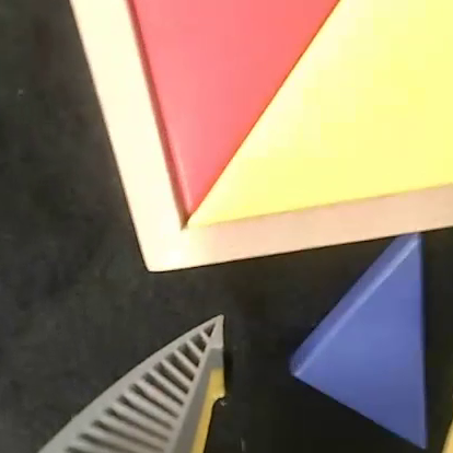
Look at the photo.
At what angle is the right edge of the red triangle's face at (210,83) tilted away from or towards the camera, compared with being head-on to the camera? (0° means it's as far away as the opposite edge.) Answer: 5° towards
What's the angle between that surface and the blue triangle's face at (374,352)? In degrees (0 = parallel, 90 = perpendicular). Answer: 3°
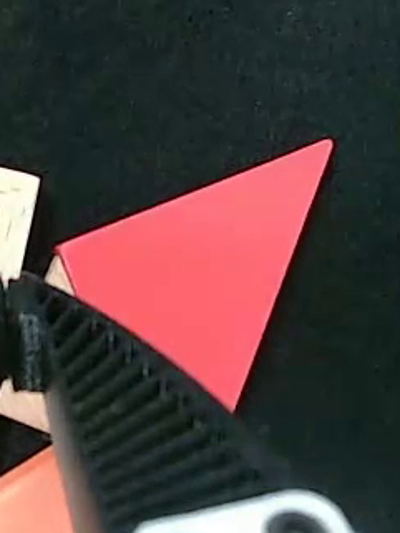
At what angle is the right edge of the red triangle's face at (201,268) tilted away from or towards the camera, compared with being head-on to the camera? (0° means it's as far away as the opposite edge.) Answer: 15° away
